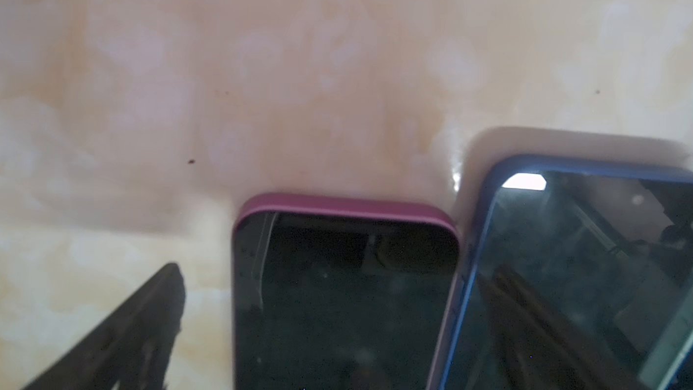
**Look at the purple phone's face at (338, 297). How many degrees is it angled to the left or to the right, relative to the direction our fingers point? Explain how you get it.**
Normal (right, down, forward): [0.03, 0.56, -0.83]
Fingers: [-0.04, -0.67, 0.74]
Result: Left by 1 degree

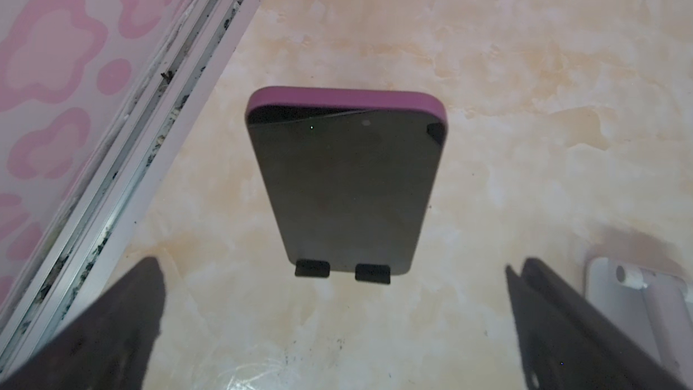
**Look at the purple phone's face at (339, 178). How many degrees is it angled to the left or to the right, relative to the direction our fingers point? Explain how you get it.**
Normal (right, down, forward): [-0.07, 0.88, -0.47]
Fingers: [-0.03, -0.70, 0.71]
Result: Left by 6 degrees

